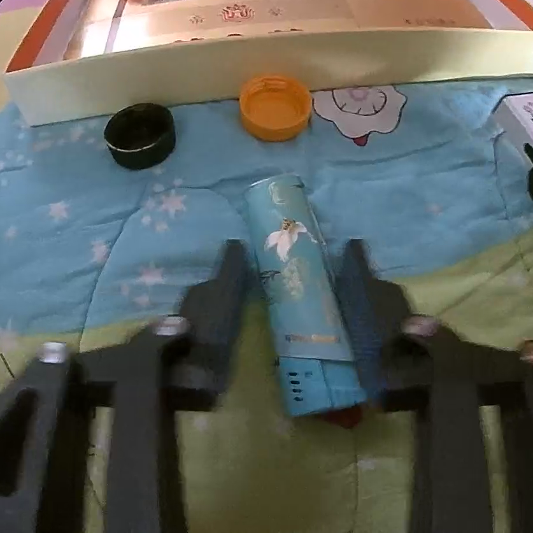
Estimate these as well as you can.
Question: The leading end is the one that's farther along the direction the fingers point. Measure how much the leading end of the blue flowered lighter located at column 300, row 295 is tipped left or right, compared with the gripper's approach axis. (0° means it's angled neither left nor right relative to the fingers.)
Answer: 12° left

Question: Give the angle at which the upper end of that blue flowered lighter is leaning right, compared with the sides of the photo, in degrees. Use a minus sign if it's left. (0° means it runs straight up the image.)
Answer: -12

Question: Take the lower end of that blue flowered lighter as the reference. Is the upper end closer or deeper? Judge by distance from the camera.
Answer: deeper

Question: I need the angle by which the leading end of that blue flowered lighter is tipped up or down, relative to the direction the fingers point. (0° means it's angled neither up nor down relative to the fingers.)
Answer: 32° up

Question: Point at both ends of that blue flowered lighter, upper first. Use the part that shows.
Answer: column 275, row 175 and column 327, row 414

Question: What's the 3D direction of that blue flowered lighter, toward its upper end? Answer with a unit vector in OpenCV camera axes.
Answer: x=-0.14, y=-0.89, z=0.44

